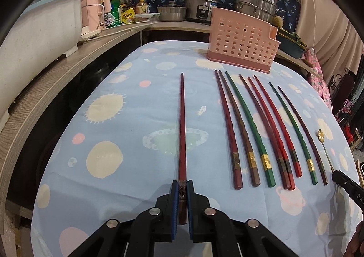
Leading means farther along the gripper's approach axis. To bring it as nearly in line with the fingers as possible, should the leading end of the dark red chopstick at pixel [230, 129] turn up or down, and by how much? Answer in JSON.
{"turn": "down", "degrees": 42}
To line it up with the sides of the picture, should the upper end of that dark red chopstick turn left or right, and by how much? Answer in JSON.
{"turn": "right", "degrees": 11}
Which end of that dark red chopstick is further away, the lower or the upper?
Upper
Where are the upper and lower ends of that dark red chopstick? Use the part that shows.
[215, 70] and [238, 189]
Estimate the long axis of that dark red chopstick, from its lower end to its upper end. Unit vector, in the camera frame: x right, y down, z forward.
x=0.06, y=-0.76, z=0.65
